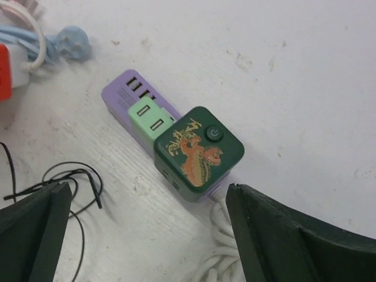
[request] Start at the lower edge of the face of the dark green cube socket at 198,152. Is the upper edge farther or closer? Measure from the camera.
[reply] Farther
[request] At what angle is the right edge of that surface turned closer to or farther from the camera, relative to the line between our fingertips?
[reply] Closer by 1°
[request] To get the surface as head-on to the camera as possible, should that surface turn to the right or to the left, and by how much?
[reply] Turn it left by 7°
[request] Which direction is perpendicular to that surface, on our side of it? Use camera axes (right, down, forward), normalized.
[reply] [0.09, -0.35, -0.93]
